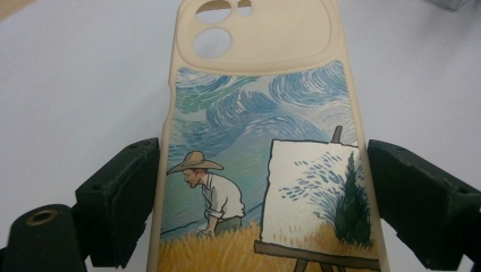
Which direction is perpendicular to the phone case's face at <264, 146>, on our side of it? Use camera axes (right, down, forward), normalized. x=-0.01, y=-0.40, z=-0.92
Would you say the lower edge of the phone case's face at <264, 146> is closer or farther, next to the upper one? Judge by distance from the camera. Closer
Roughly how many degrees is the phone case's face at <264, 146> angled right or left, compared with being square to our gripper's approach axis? 1 degree left
